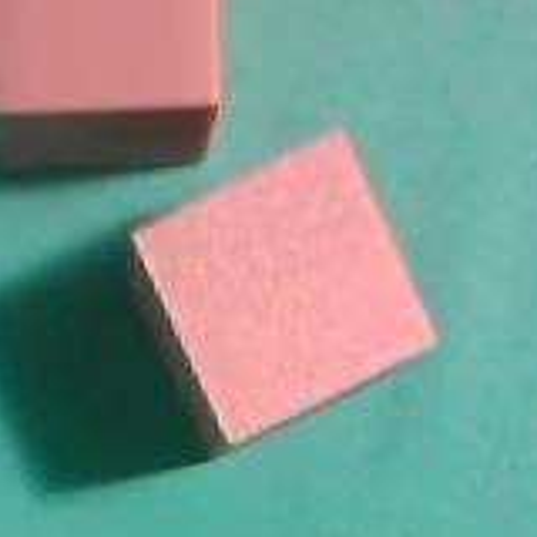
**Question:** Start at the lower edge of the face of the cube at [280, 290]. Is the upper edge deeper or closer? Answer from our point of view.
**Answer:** deeper

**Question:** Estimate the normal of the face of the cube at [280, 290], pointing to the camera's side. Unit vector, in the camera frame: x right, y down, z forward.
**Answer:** x=0.10, y=-0.23, z=-0.97

